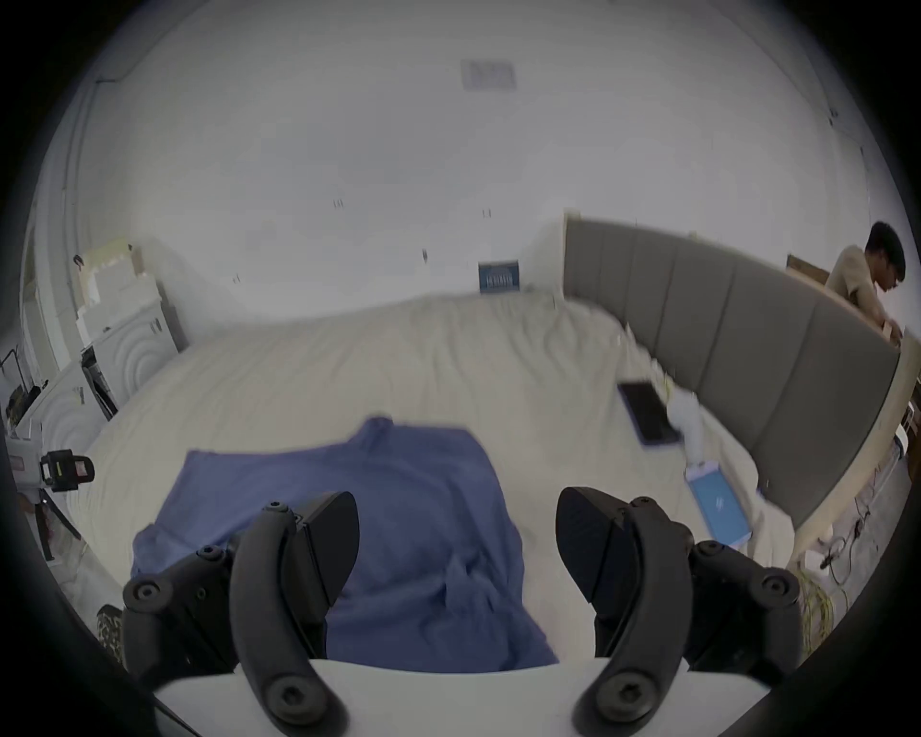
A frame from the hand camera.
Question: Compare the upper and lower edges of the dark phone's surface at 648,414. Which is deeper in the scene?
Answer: upper

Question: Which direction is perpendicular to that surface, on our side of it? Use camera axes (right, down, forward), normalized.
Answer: [-0.11, -0.80, -0.59]

